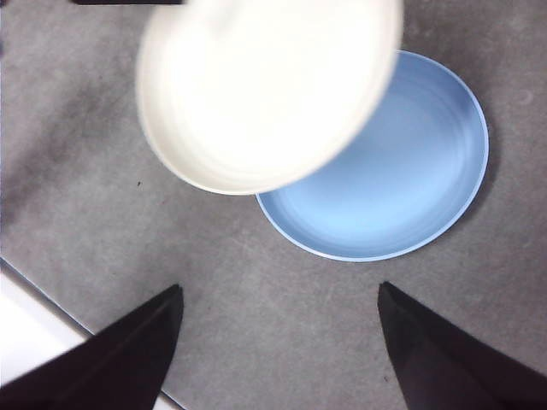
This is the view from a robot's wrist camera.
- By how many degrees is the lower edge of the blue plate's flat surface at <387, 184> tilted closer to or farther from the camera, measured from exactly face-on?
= 21° closer
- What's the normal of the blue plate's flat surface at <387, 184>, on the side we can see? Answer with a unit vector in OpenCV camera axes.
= [-0.35, -0.31, -0.89]
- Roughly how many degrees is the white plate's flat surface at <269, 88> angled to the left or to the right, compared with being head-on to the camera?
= 26° left
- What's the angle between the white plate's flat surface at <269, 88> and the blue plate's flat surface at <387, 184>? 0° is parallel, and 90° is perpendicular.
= 20°
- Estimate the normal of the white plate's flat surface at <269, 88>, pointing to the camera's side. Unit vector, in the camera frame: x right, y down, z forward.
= [-0.42, 0.04, -0.91]
